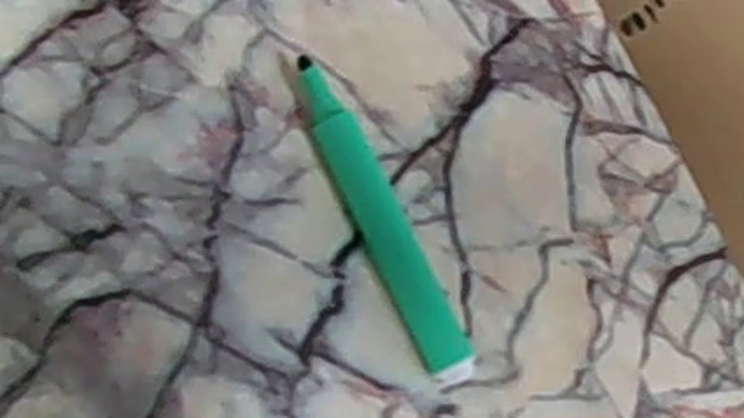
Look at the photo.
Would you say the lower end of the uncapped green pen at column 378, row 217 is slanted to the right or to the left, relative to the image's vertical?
to the right

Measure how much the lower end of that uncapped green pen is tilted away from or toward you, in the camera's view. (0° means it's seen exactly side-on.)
6 degrees toward me

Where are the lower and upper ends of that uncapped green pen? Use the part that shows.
column 459, row 379 and column 300, row 57

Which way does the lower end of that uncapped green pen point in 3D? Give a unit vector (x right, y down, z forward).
x=0.44, y=0.89, z=-0.12

